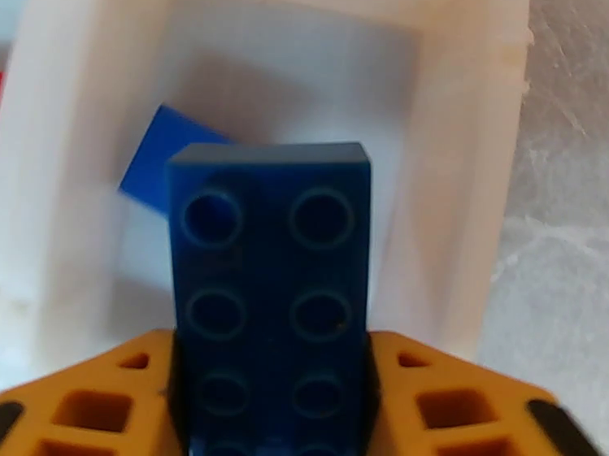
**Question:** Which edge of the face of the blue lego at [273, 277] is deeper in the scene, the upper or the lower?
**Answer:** Lower.

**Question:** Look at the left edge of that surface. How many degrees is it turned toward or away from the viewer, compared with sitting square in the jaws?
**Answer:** 1° away.

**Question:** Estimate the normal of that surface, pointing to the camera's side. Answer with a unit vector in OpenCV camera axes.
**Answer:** [0.05, 0.21, -0.98]

